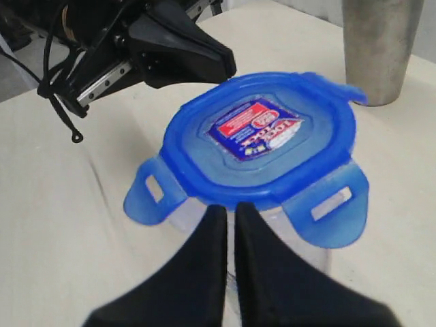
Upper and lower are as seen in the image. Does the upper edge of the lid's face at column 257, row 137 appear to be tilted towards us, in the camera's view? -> no
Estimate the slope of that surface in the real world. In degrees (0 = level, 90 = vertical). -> 2 deg
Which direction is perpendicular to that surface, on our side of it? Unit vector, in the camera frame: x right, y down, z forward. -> (-0.16, -0.68, -0.72)
